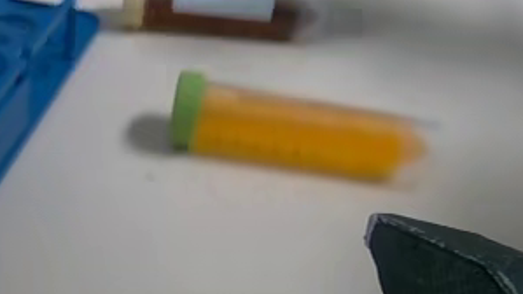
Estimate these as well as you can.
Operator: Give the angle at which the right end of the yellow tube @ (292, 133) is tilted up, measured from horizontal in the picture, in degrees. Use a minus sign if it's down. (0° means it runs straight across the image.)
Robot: -10
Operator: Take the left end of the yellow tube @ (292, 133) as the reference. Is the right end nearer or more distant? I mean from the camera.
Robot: More distant.
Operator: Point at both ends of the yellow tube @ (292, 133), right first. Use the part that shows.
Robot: (422, 156) and (171, 112)
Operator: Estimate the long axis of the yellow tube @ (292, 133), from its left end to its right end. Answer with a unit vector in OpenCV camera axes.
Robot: [0.97, 0.18, 0.13]
